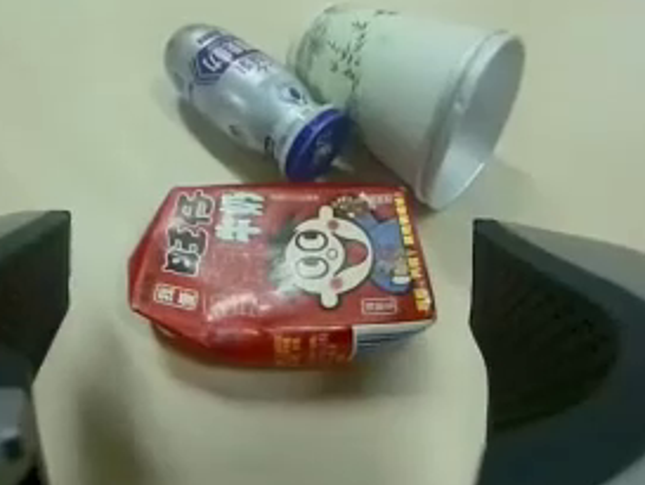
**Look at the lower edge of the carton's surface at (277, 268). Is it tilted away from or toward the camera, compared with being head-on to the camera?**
toward the camera

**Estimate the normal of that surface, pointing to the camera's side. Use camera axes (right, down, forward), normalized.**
(0.06, -0.46, -0.88)

